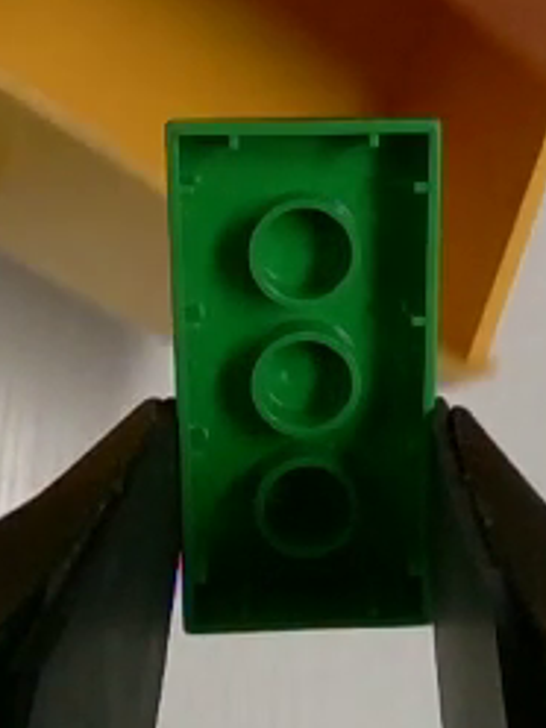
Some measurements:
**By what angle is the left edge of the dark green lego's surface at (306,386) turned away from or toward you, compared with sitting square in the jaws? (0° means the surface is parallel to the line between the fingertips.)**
5° toward

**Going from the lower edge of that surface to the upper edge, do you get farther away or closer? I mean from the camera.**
closer

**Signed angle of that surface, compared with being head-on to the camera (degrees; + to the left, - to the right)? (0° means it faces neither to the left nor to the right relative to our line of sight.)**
-3

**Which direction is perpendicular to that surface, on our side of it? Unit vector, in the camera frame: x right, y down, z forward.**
(0.02, 0.22, -0.97)

